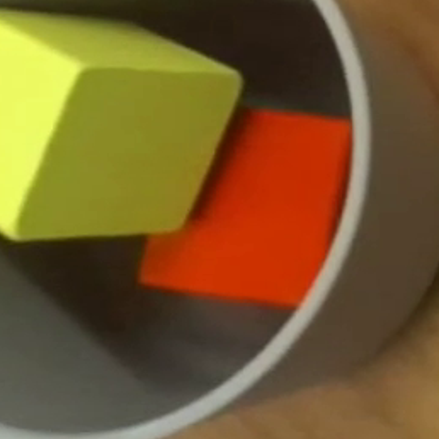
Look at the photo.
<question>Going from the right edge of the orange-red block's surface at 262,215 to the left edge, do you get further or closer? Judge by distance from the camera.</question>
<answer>Further</answer>
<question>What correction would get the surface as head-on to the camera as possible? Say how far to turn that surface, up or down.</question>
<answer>Turn it 7° down</answer>
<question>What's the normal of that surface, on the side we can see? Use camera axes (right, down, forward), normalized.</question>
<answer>[-0.46, -0.11, -0.88]</answer>
